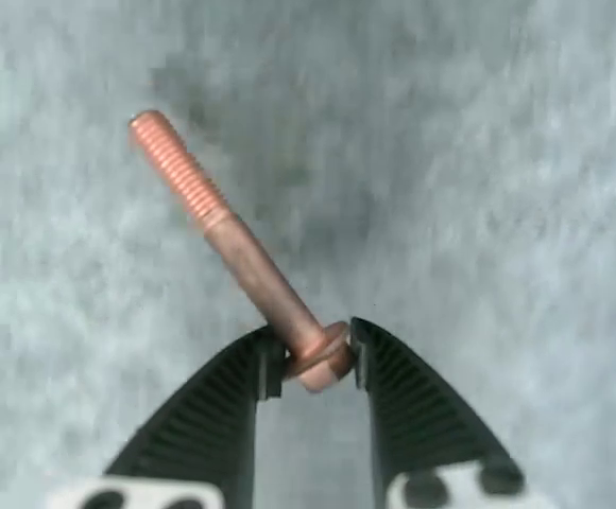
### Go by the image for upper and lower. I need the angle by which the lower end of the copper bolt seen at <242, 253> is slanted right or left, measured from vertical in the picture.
Right by 37°.

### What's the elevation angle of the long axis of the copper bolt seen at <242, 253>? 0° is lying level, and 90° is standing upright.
11°.

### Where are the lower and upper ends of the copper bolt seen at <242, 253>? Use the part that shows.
<338, 380> and <138, 115>

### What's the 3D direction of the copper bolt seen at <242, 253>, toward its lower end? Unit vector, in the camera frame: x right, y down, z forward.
x=0.58, y=0.80, z=0.13

